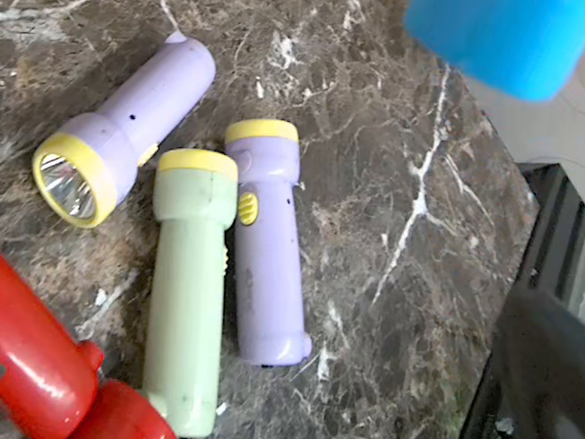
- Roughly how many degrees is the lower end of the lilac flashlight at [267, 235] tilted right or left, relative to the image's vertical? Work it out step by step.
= Ends: lower [269, 366]; upper [266, 119]
Result: 1 degree right
